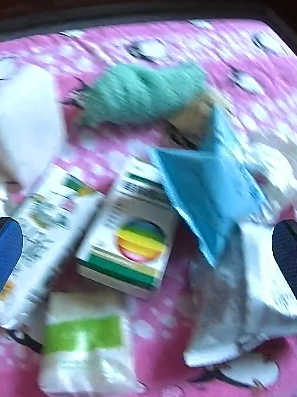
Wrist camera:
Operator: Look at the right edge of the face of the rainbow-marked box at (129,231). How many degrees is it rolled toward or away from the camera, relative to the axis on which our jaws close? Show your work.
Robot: Normal (right, down, forward): (0.17, -0.61, -0.78)
Line between the fingertips: (1.00, 0.00, 0.02)
Result: 9° away.
